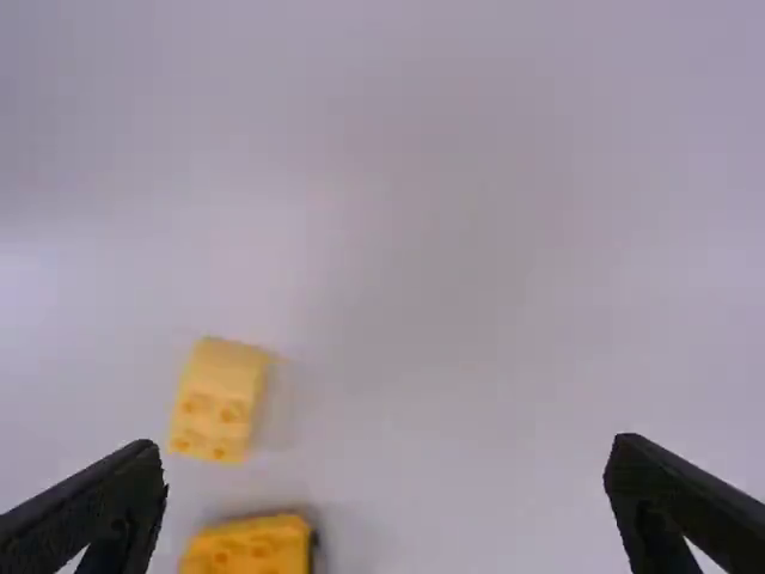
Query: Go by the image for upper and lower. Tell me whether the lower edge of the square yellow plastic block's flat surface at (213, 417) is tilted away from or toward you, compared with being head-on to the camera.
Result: Away
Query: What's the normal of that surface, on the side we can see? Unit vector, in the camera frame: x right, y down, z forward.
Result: (0.04, 0.08, -1.00)
